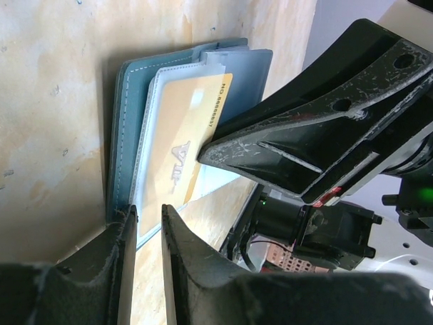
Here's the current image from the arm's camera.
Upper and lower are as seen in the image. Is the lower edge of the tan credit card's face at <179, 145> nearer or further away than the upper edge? Further away.
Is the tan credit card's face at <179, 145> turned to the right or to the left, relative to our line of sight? Right.
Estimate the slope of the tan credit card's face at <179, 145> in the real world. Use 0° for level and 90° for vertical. 11°.
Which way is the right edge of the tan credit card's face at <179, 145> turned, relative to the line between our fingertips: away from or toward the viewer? Away.
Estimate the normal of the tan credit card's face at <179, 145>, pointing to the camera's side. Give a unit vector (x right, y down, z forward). x=0.83, y=0.43, z=-0.36
